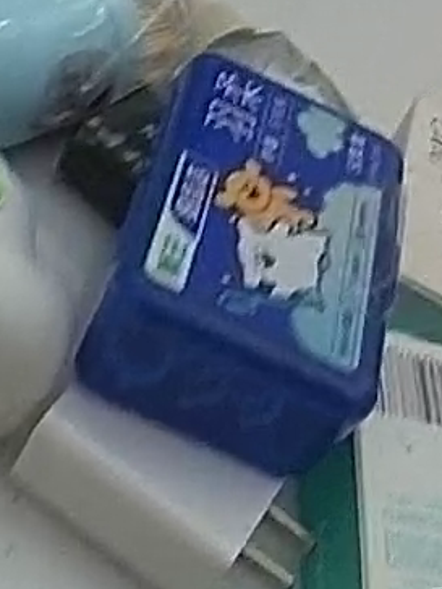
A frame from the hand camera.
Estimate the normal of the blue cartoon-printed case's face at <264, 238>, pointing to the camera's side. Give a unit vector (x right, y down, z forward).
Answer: x=0.40, y=-0.60, z=-0.69
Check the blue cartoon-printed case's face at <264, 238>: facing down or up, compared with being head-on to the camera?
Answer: up
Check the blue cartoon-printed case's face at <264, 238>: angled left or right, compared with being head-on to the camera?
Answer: right
